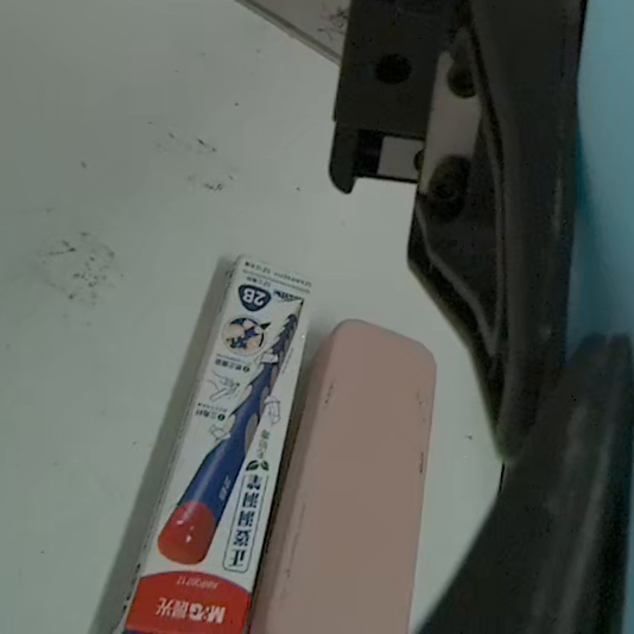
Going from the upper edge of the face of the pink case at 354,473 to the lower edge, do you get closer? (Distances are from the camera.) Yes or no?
yes
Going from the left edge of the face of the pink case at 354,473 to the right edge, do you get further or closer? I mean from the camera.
further
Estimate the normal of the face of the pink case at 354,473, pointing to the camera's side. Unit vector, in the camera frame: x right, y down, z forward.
[0.42, -0.56, -0.71]
